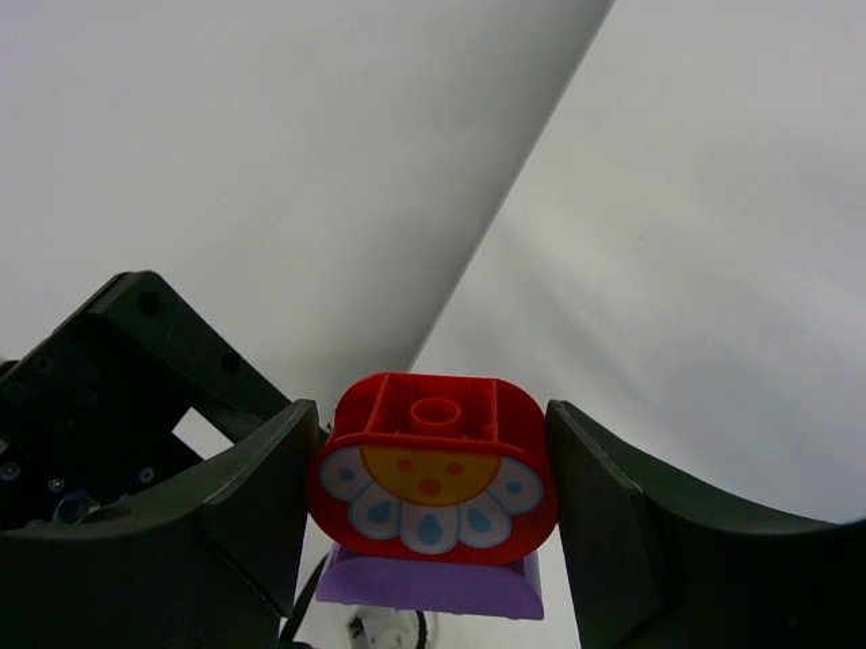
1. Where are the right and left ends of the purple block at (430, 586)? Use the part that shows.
(543, 597) and (318, 576)
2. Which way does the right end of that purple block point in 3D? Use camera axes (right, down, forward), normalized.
(0.99, 0.05, -0.12)
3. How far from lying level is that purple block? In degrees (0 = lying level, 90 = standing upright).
49 deg.
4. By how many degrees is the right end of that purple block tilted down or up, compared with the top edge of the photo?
Down by 5 deg.
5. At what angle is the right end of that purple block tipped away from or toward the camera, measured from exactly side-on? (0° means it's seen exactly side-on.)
Toward the camera by 5 deg.
